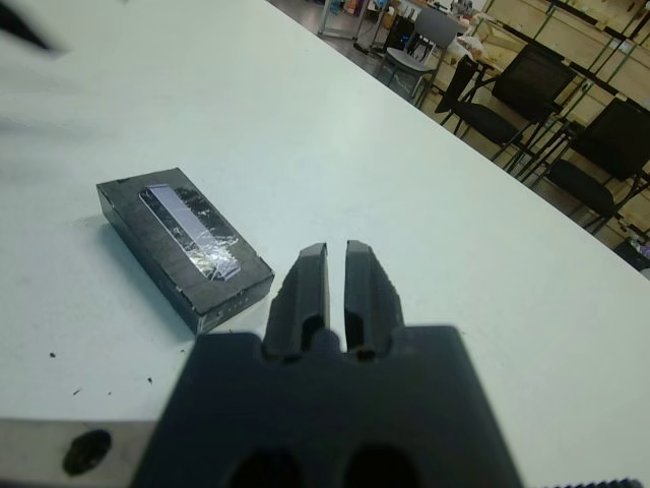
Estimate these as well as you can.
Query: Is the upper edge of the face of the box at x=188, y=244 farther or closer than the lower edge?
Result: farther
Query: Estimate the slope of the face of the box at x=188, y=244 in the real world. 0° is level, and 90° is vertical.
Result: 4°
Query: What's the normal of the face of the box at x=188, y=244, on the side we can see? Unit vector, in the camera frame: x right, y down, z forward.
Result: [0.30, -0.64, -0.71]
